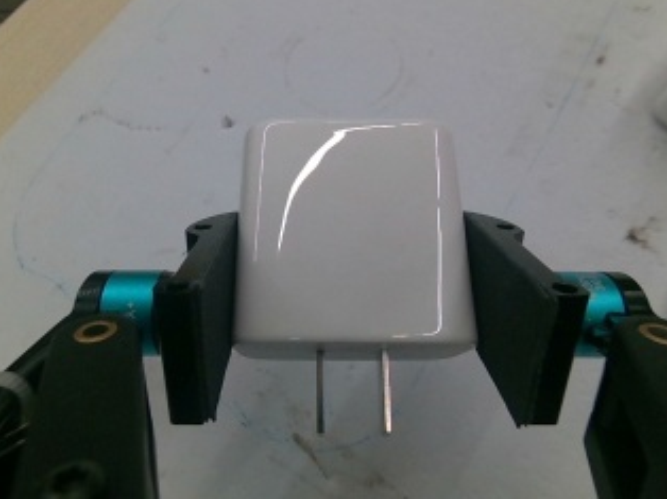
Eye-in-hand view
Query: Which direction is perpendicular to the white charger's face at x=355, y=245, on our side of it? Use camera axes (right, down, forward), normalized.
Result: x=-0.02, y=-0.32, z=-0.95
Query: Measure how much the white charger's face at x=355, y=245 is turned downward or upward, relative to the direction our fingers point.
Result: Up by 37°.
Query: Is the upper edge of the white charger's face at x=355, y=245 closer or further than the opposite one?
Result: Further.
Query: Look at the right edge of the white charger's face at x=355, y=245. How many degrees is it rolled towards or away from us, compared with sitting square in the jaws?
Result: Towards by 4°.
